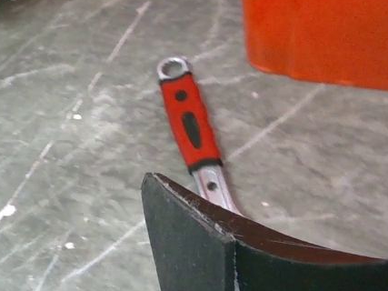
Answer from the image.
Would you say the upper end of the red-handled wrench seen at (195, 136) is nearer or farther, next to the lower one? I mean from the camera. farther
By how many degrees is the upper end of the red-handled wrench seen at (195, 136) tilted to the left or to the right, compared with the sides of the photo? to the left by 20 degrees
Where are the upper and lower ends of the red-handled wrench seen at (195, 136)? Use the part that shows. (167, 58) and (224, 218)
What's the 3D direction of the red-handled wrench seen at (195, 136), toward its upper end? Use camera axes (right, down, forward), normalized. (-0.28, -0.85, 0.44)
